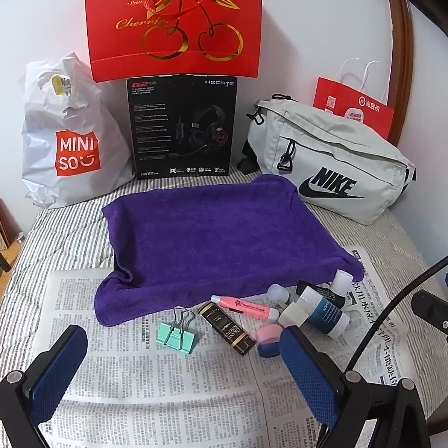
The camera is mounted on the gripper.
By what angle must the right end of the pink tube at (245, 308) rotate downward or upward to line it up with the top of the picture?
turn it upward by 17 degrees

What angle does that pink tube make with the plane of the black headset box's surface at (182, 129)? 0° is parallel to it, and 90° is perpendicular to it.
26 degrees

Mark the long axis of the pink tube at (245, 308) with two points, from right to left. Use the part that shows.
(278, 318) and (211, 297)

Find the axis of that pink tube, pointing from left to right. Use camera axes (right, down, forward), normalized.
x=0.96, y=0.25, z=-0.10

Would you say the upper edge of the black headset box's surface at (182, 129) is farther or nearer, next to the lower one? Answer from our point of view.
nearer

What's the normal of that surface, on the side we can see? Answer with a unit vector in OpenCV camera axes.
x=0.21, y=0.66, z=-0.73

